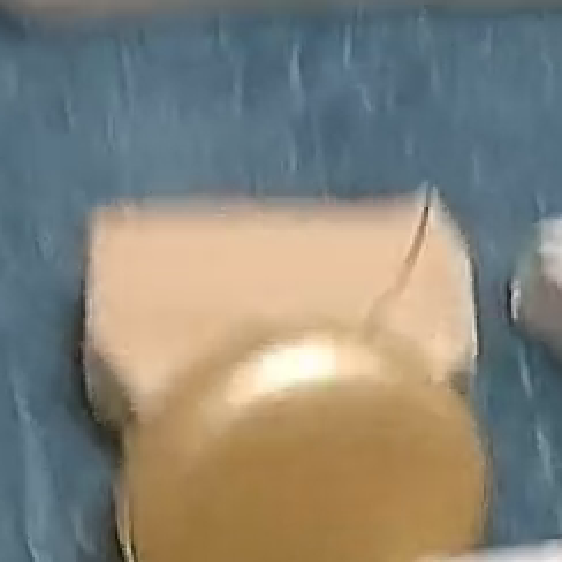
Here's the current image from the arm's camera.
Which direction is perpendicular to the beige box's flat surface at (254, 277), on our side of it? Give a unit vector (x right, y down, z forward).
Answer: (0.10, -0.64, -0.76)
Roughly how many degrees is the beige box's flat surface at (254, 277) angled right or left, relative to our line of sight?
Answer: right by 6°
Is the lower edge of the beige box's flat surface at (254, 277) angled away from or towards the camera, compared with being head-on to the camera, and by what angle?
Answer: towards by 40°
